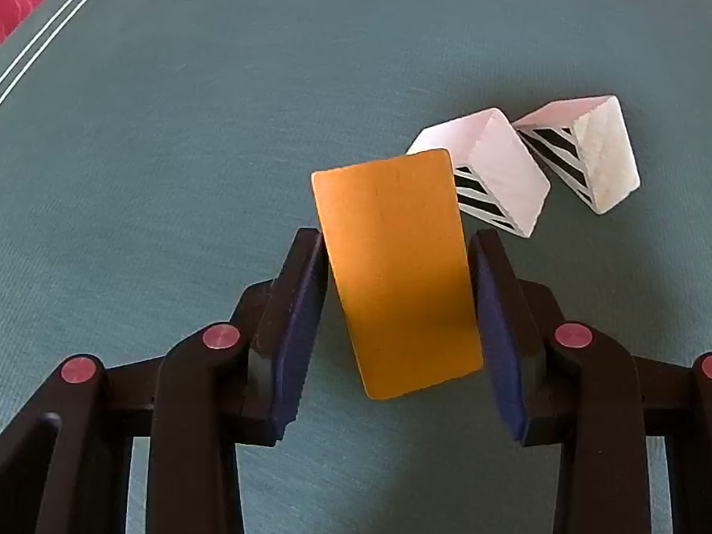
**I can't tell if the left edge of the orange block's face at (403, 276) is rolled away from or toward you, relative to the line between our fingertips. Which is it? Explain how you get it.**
Normal (right, down, forward): [0.11, 0.35, -0.93]
Line between the fingertips: [1.00, 0.02, -0.08]
Result: Toward me.

